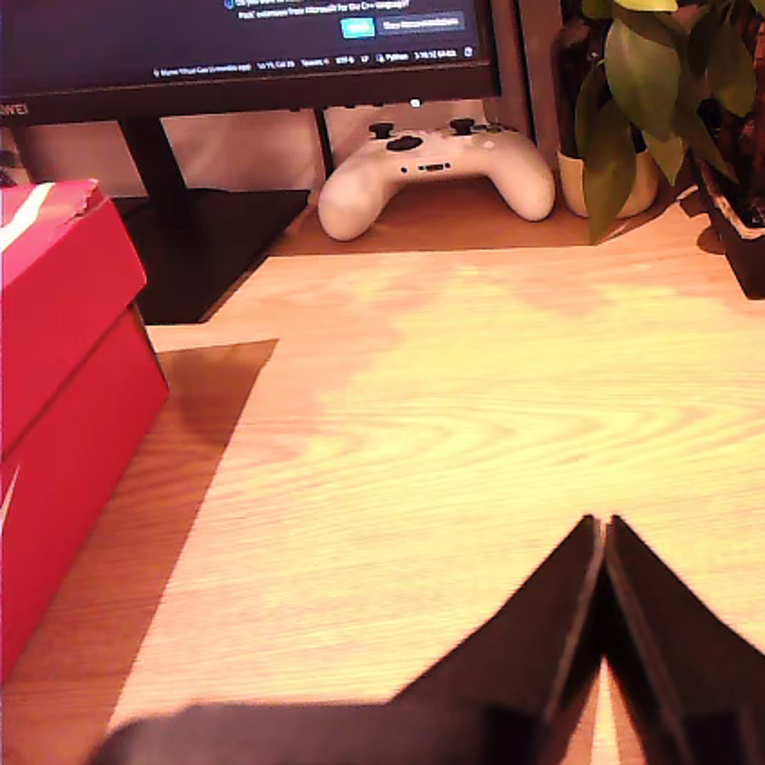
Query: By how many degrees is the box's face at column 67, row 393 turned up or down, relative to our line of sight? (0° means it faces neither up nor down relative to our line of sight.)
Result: 5 degrees up
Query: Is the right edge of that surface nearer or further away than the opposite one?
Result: further away
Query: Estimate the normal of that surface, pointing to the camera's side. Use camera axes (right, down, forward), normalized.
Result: (0.98, -0.04, -0.19)
